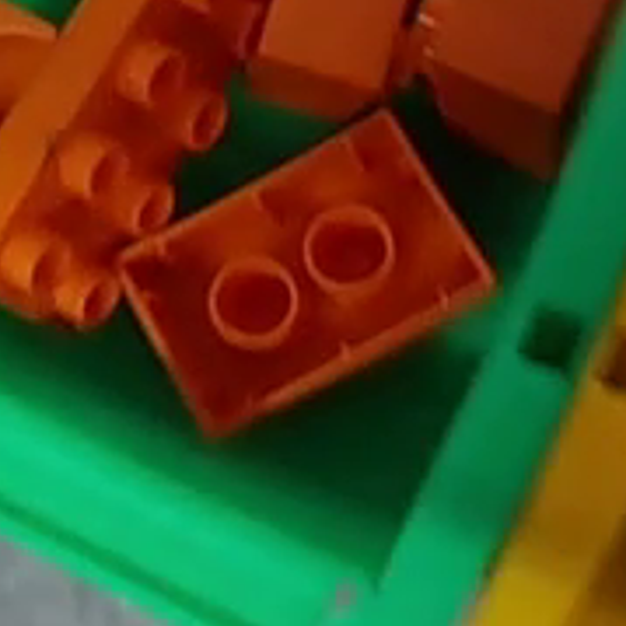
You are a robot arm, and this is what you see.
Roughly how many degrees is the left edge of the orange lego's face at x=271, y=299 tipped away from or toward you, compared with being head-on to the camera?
4° away from me
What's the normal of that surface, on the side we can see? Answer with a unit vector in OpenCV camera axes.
[-0.04, 0.02, -1.00]
